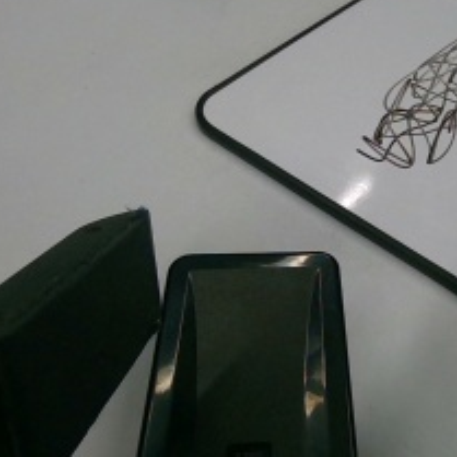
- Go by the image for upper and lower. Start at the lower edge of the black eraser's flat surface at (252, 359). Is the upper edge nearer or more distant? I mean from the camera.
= more distant
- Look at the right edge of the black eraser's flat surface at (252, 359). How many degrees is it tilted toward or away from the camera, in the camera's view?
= 6° toward the camera
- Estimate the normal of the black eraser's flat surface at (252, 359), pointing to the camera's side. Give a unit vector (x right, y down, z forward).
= (-0.13, -0.58, -0.81)
